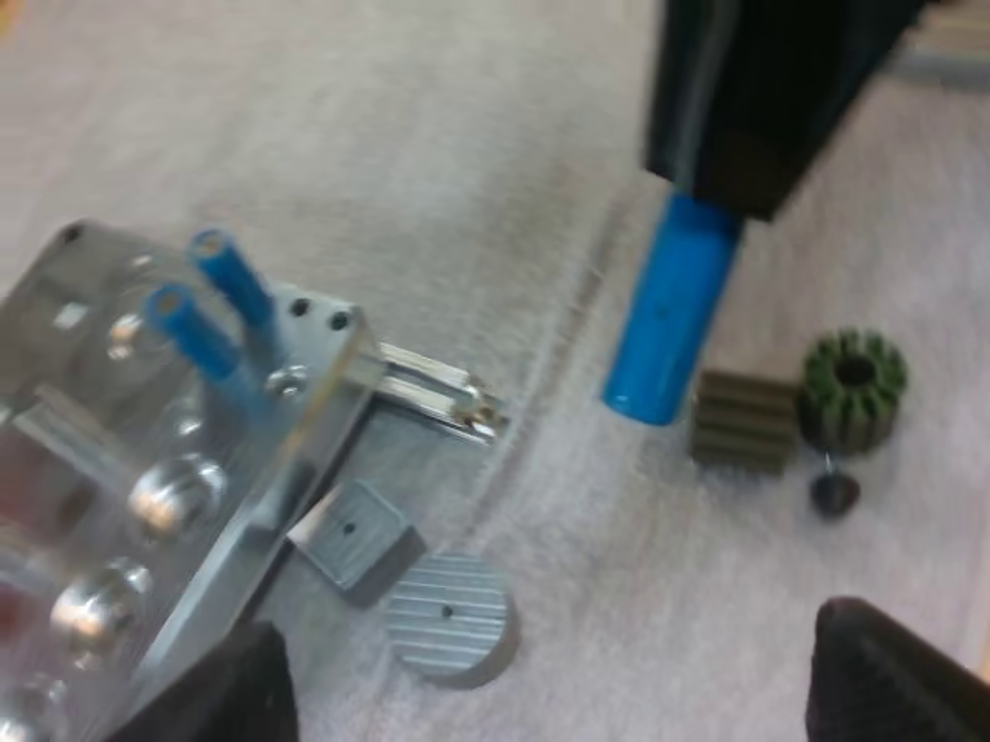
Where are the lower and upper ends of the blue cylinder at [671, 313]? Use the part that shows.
[635, 419] and [708, 203]
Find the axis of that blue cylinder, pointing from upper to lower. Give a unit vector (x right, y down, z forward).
x=-0.25, y=0.91, z=0.34
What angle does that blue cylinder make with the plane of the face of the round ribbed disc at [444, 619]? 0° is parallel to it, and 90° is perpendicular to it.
43 deg
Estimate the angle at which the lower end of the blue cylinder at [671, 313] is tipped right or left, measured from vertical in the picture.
left by 19 deg
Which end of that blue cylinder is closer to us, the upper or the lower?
upper
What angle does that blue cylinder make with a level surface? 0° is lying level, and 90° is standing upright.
43 deg
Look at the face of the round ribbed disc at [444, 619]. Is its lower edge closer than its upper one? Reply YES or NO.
YES
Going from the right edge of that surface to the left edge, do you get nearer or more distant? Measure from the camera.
more distant
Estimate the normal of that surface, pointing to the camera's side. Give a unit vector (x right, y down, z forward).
x=-0.19, y=-0.48, z=-0.86
